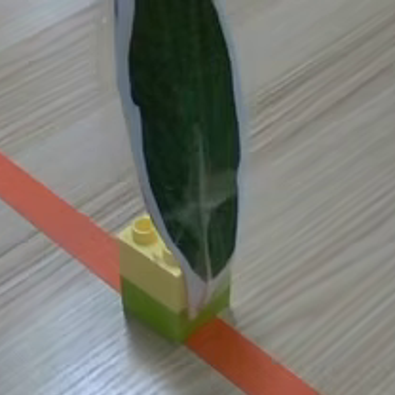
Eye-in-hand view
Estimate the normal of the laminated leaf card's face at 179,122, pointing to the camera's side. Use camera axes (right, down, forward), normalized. x=0.70, y=0.35, z=-0.62
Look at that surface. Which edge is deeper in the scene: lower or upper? lower
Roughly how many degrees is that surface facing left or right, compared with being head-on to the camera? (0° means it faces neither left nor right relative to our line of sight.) 46° right
